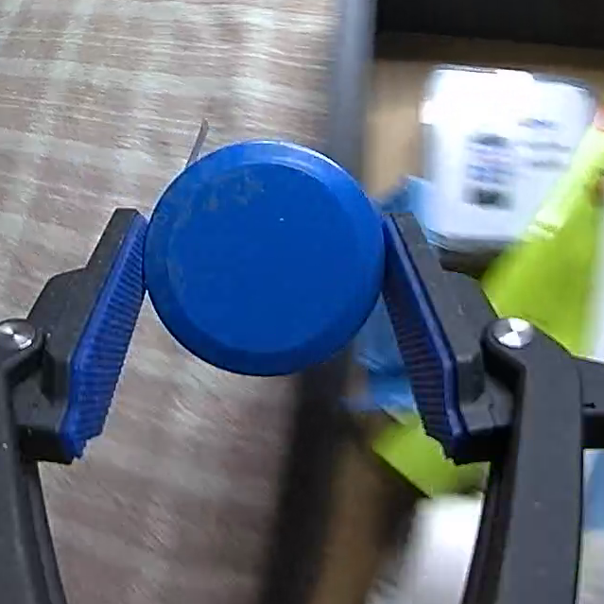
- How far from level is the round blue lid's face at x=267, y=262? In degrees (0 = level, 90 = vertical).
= 15 degrees.
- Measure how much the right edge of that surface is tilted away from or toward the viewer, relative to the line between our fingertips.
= Toward the viewer by 4 degrees.
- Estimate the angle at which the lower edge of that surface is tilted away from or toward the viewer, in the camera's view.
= Away from the viewer by 1 degree.
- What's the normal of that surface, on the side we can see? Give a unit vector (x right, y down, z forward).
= (0.01, 0.09, -1.00)
